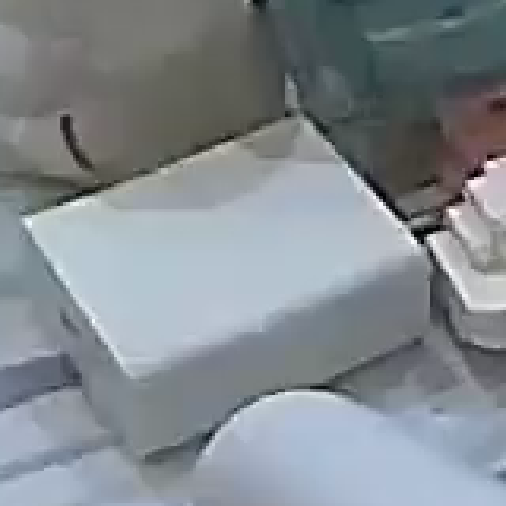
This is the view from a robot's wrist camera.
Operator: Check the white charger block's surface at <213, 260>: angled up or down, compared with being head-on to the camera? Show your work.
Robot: Normal (right, down, forward): [-0.03, -0.65, -0.76]
Result: Up.
